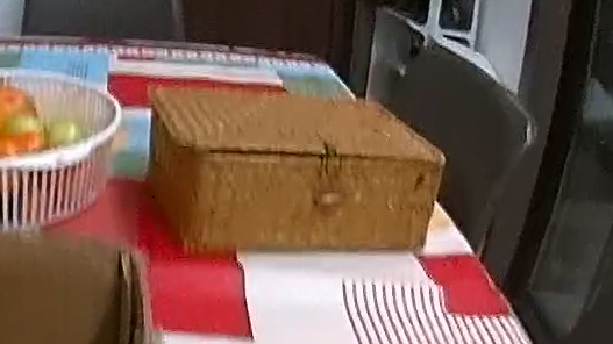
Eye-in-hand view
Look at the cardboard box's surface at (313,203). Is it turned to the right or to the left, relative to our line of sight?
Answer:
right
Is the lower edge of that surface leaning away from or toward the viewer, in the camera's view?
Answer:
away
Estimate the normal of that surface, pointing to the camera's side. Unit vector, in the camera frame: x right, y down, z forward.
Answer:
x=0.38, y=0.38, z=-0.85
